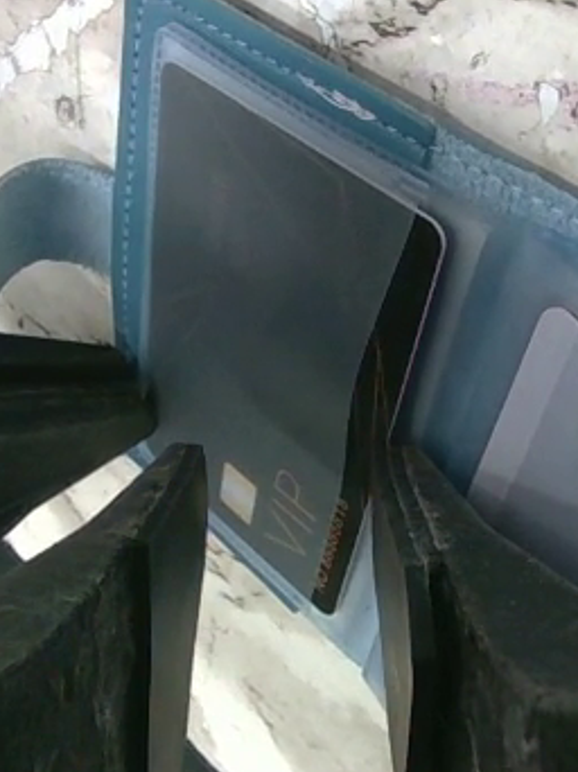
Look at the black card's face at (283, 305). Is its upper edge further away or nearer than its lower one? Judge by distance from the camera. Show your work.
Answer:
Normal (right, down, forward): [-0.69, 0.38, -0.62]
Result: Nearer
